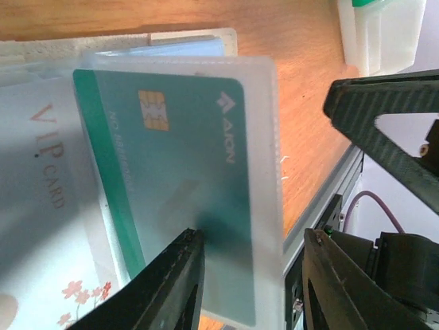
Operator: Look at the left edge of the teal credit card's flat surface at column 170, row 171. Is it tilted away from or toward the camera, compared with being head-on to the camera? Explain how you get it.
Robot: Normal (right, down, forward): (-0.47, 0.47, -0.74)
Result: Away from the camera.
